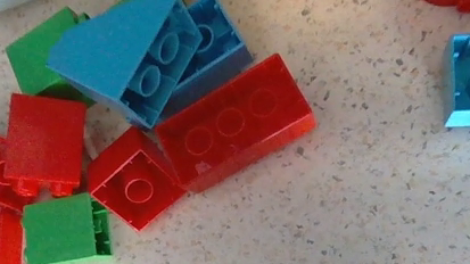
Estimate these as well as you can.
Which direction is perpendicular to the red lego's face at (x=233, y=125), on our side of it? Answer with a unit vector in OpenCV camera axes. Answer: x=-0.31, y=-0.34, z=-0.89
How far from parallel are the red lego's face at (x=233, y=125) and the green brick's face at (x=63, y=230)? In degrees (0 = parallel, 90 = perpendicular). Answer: 6°.
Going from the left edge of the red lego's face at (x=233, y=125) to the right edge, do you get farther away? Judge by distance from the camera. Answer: No.
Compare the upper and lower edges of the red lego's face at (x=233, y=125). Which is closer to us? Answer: Lower.
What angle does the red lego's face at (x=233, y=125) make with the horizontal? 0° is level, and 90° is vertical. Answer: 5°.
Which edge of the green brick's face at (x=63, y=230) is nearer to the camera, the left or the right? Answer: Right.
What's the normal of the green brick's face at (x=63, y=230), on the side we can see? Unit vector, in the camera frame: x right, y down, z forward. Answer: x=-0.29, y=-0.25, z=-0.92
